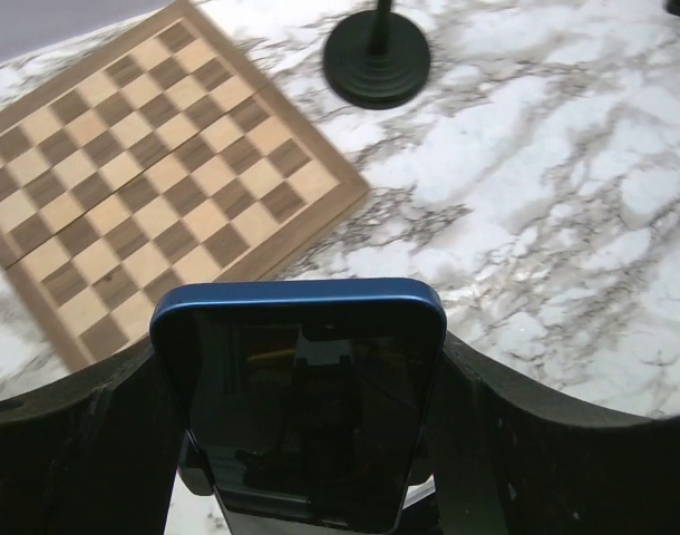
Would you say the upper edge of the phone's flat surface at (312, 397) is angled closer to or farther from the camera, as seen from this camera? Closer to the camera.
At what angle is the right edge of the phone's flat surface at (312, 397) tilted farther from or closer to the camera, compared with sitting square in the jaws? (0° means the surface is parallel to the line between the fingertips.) 0 deg.
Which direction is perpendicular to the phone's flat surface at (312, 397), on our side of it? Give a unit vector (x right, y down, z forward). [0.02, 0.56, -0.83]
